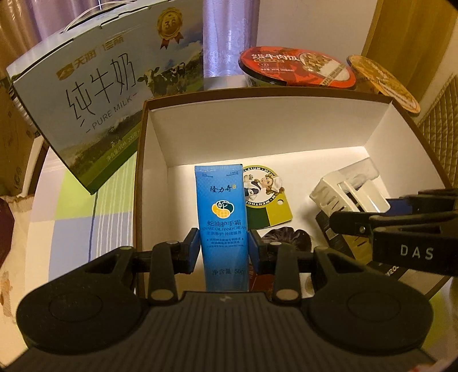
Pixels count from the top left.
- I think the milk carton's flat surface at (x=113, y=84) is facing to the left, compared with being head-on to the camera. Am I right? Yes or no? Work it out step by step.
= Normal (right, down, forward): (0.83, 0.50, -0.24)
Result: no
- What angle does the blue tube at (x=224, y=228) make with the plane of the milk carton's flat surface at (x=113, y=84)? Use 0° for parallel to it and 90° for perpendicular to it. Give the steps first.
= Ends: upper (x=222, y=164); lower (x=227, y=292)
Axis, lower to upper (right, down, forward): (-0.04, -0.97, 0.22)
Other normal: (0.83, 0.50, -0.24)
Result: 35 degrees
